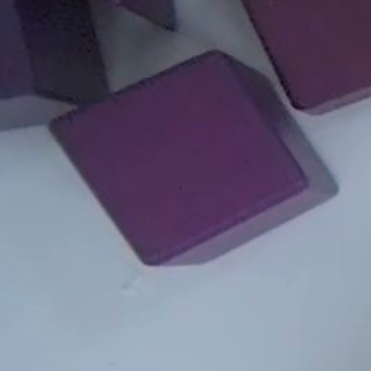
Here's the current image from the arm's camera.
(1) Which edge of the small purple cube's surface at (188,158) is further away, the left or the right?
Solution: The left edge
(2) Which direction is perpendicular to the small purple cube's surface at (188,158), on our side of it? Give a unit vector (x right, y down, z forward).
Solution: (-0.28, 0.00, -0.96)
